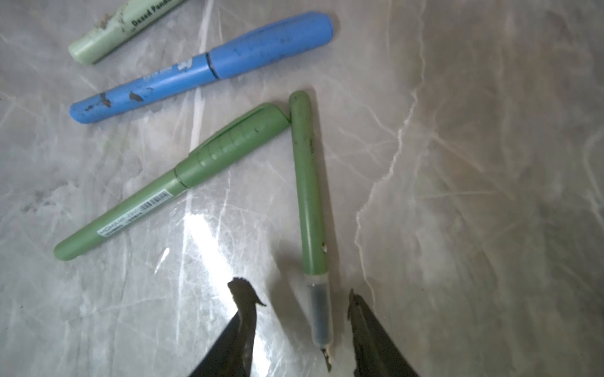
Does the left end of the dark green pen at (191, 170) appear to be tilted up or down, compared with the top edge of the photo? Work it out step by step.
Ends: left (57, 258); right (283, 110)
Result: down
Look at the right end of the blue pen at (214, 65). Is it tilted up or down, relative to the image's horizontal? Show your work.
Ends: right (331, 20); left (73, 118)
Result: up
